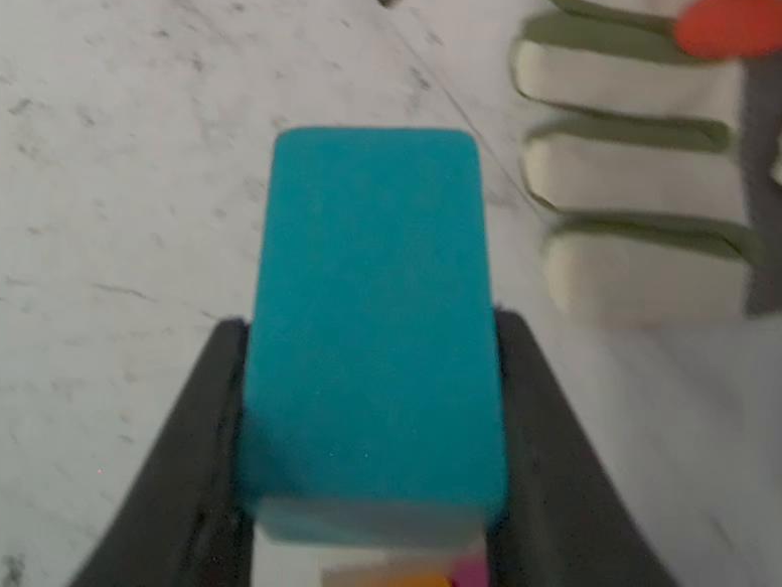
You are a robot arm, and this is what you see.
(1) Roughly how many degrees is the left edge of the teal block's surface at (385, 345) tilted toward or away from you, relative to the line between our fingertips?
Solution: away by 1 deg
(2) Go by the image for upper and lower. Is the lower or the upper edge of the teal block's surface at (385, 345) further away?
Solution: upper
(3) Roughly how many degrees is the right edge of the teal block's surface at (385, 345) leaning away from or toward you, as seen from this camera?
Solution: away by 1 deg
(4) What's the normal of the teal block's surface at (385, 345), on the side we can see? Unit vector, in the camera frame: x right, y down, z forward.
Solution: (0.02, -0.30, -0.95)
